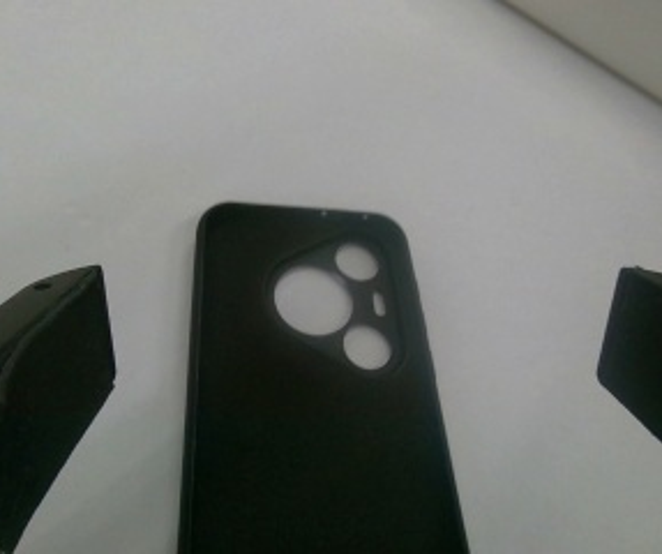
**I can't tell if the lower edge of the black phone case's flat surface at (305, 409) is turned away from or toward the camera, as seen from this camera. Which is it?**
Toward the camera.

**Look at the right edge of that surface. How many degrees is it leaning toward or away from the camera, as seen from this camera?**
Away from the camera by 12 degrees.

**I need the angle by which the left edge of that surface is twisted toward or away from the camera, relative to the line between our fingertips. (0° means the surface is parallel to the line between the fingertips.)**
Toward the camera by 11 degrees.

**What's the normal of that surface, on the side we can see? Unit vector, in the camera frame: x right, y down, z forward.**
[0.24, -0.53, -0.81]

